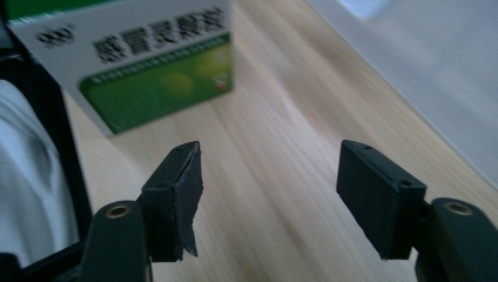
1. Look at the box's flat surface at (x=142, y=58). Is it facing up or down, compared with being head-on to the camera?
down
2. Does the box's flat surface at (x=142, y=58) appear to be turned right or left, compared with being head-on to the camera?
right
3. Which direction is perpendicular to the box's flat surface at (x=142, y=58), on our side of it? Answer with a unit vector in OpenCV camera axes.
[0.47, 0.73, -0.50]
